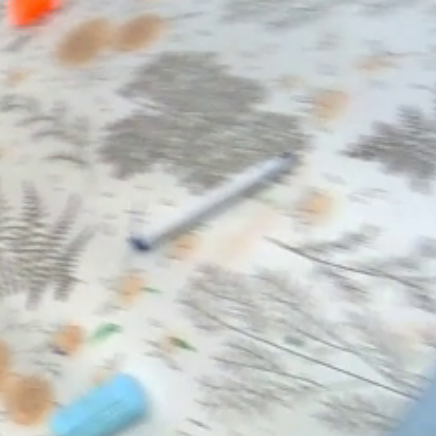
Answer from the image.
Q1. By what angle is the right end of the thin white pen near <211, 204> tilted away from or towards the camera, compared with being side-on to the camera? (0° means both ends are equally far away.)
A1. 4 degrees towards.

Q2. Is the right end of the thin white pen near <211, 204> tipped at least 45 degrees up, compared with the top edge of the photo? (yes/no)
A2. No.

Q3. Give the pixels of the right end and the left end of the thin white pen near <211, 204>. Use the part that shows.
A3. <295, 153> and <134, 251>

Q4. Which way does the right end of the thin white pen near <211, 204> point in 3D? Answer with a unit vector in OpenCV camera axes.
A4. (0.84, -0.54, -0.06)

